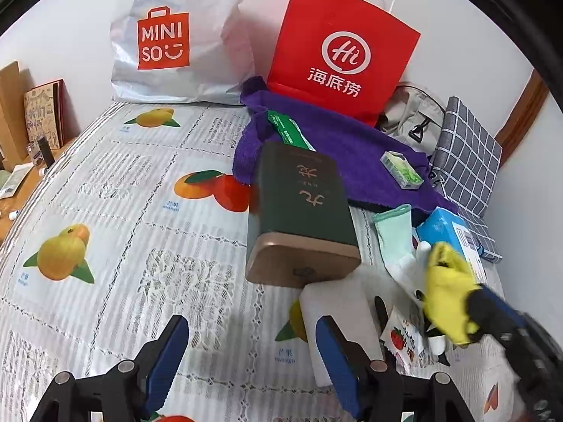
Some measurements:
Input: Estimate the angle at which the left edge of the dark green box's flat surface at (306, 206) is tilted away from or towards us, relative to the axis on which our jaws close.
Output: towards by 10 degrees
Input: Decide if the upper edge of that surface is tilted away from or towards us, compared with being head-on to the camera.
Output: away
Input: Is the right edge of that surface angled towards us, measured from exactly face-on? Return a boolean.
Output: false
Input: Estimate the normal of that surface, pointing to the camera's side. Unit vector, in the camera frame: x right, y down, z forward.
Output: x=0.28, y=-0.62, z=-0.73
